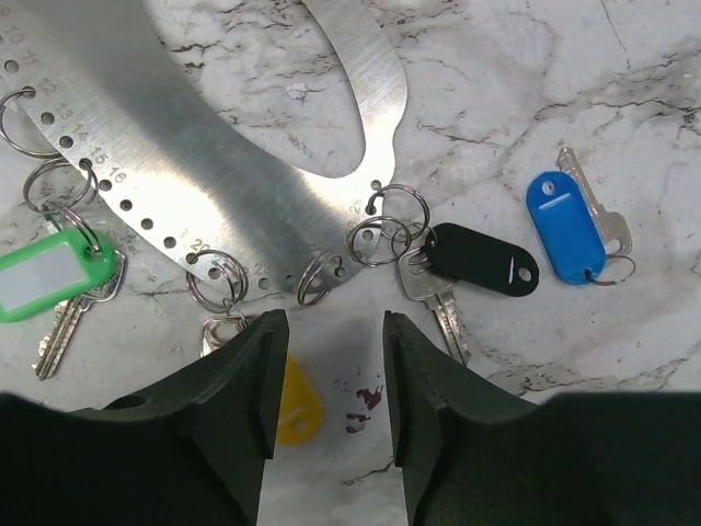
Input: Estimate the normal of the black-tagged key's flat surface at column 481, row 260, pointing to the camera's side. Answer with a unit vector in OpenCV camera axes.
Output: (0.14, -0.11, -0.98)
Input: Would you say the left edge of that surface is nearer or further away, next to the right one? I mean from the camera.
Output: nearer
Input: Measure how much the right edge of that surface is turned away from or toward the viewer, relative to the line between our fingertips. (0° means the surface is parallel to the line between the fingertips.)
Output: 9° away
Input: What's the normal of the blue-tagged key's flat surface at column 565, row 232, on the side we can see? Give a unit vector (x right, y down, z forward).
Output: (-0.01, 0.02, -1.00)
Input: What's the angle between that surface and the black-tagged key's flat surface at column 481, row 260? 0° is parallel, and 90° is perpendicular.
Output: 11°
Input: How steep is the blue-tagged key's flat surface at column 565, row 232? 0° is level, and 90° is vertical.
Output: 8°
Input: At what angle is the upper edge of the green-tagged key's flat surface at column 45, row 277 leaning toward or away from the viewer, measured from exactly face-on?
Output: 5° toward
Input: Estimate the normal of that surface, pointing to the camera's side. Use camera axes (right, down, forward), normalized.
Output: (0.15, 0.04, -0.99)
